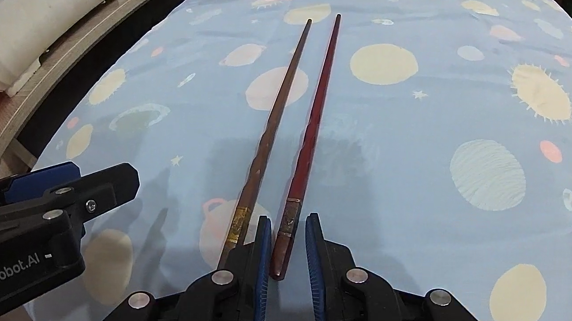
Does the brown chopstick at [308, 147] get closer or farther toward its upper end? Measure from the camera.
Farther
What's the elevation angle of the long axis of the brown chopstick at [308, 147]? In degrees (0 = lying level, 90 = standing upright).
1°
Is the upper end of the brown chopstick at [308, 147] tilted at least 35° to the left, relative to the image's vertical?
No
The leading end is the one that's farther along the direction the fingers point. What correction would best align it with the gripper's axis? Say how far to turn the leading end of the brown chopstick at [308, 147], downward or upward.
Turn it down by 42°
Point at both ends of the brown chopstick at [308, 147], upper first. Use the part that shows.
[339, 14] and [274, 279]
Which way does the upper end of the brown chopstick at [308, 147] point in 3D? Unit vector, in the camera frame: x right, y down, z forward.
(0.24, -0.81, 0.53)
